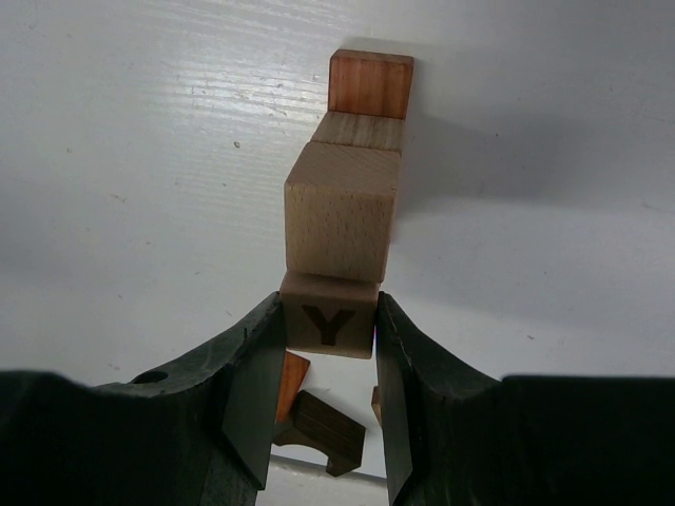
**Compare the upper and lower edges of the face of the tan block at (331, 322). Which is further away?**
lower

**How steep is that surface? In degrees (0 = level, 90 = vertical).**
3°

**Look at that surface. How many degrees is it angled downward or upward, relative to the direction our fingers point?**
up by 16°

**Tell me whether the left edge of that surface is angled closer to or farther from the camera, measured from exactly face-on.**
farther

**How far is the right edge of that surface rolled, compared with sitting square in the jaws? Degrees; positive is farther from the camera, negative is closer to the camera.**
-5

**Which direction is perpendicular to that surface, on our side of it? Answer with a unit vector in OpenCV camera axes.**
(-0.12, 0.56, -0.82)

